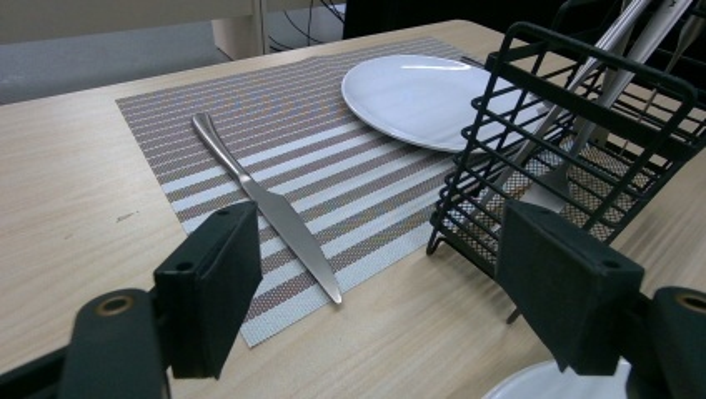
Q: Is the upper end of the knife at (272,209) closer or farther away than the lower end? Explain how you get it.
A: Ends: upper (191,118); lower (348,294)
Axis, lower to upper (right, down, forward): (-0.64, -0.57, 0.52)
Result: Farther away
